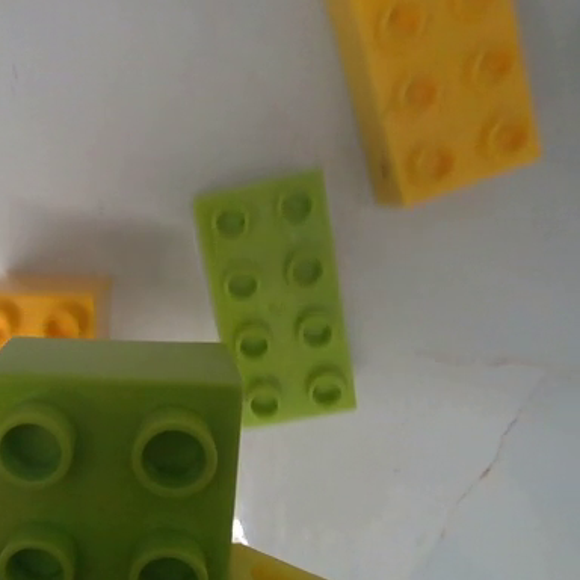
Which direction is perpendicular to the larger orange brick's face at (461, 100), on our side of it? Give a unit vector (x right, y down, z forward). x=0.16, y=0.17, z=-0.97
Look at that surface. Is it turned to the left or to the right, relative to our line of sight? right
